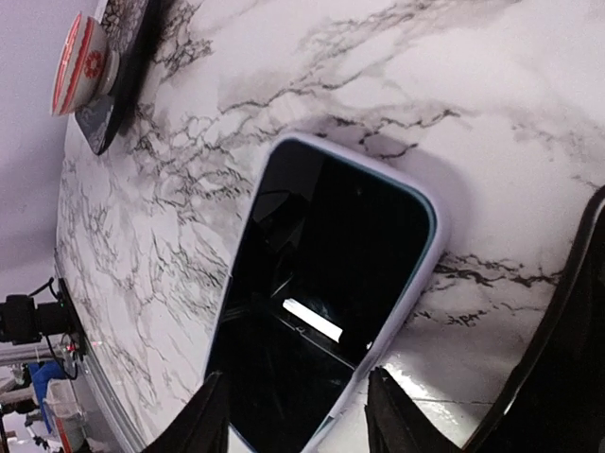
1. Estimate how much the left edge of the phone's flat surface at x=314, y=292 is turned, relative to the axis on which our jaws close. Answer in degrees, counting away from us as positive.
40
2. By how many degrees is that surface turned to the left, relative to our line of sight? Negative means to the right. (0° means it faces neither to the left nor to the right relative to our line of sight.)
37
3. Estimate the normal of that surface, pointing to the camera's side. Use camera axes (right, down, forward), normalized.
[-0.62, 0.02, -0.78]
